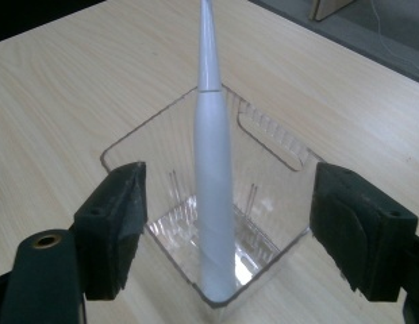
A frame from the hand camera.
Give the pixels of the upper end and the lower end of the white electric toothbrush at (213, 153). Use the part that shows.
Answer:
(205, 0) and (220, 301)
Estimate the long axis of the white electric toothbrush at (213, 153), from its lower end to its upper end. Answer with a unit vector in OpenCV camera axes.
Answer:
x=-0.05, y=-0.99, z=-0.12
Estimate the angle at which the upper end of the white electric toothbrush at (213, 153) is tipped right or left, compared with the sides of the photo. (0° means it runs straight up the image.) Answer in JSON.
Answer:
{"direction": "left", "degrees": 3}
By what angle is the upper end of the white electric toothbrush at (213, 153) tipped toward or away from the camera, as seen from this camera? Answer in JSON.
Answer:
{"direction": "toward", "degrees": 6}
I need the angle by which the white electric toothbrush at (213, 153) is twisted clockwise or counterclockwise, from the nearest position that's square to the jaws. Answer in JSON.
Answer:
{"direction": "counterclockwise", "degrees": 3}
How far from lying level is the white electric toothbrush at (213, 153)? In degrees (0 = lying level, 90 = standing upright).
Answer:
42°
